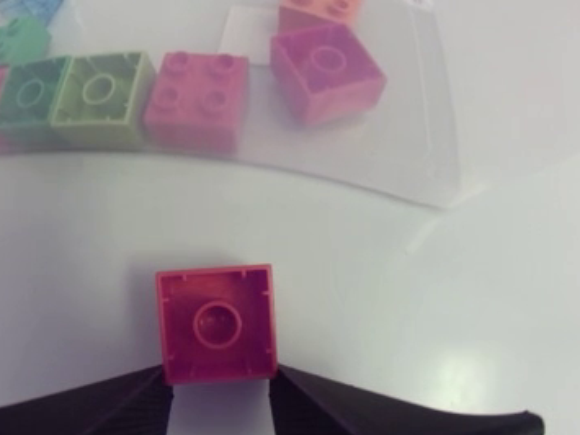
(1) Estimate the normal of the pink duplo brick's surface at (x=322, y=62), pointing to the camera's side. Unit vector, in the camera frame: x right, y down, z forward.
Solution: x=0.03, y=-0.23, z=-0.97
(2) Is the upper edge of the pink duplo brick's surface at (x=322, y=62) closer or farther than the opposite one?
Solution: farther
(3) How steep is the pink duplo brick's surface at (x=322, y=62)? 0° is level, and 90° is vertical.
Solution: 6°
